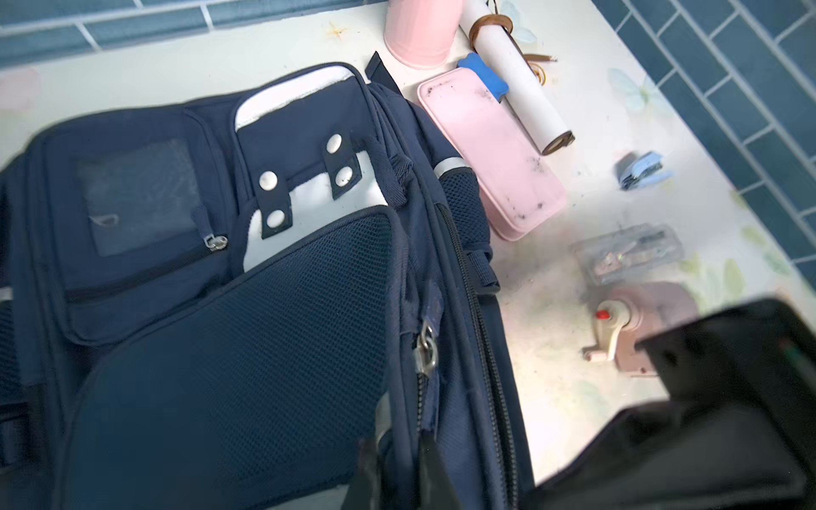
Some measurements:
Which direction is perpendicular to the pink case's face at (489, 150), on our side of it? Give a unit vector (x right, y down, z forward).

(0.23, -0.35, -0.91)

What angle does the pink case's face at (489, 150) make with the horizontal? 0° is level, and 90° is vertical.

2°

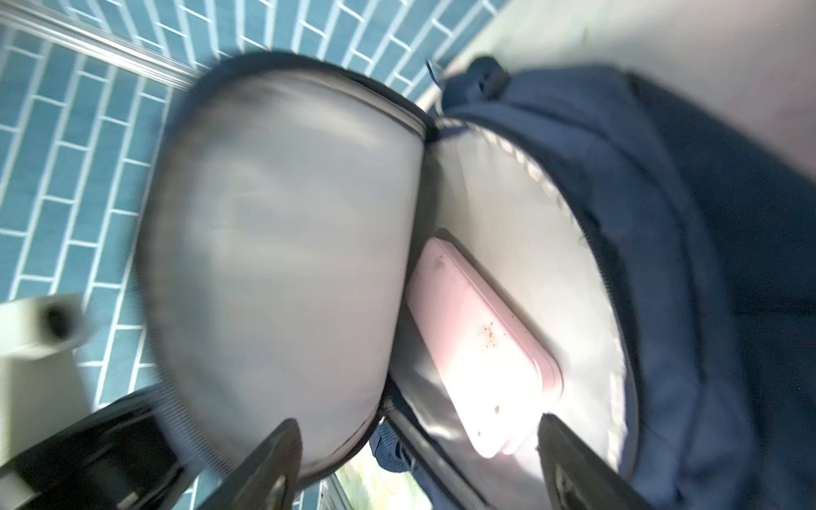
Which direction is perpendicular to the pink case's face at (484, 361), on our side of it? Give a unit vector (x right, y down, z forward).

(-0.86, -0.10, -0.51)

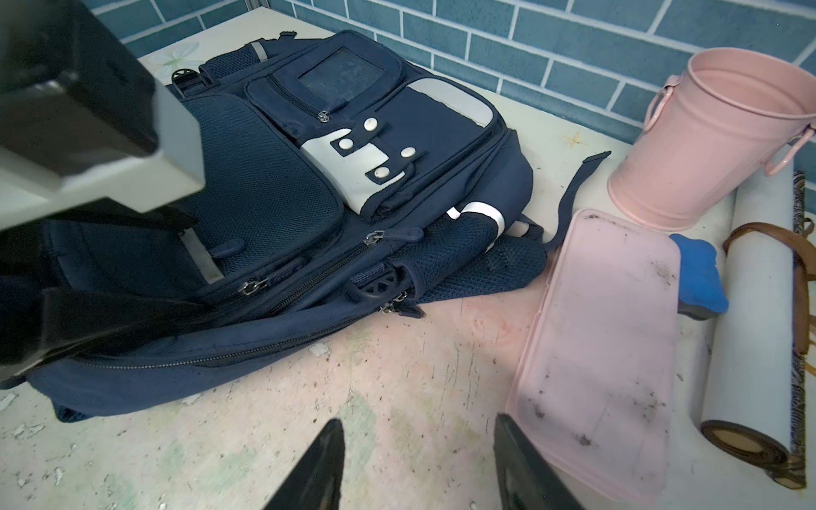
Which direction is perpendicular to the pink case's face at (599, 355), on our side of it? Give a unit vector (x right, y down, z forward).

(-0.03, -0.57, -0.82)

